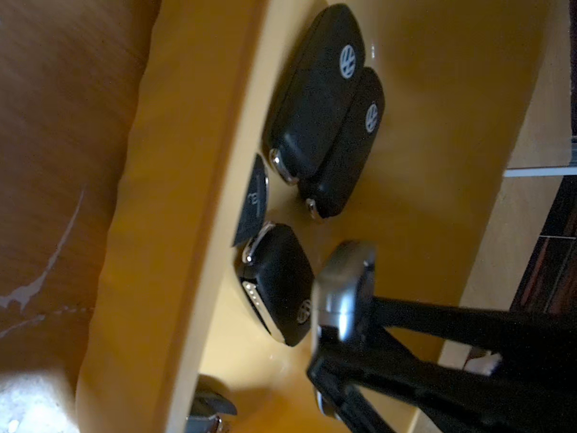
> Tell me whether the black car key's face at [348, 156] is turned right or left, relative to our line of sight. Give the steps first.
Normal (right, down, forward): [0.84, 0.12, -0.52]
Result: Right.
